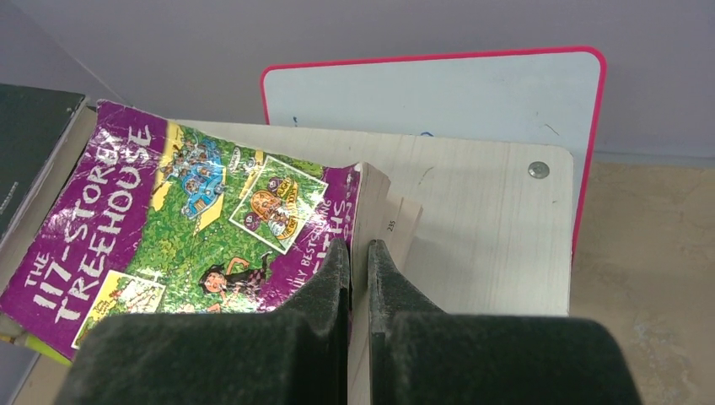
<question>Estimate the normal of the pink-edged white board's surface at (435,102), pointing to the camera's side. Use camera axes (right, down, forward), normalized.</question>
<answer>[-0.31, 0.39, -0.87]</answer>
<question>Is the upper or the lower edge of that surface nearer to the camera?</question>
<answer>The upper edge.</answer>
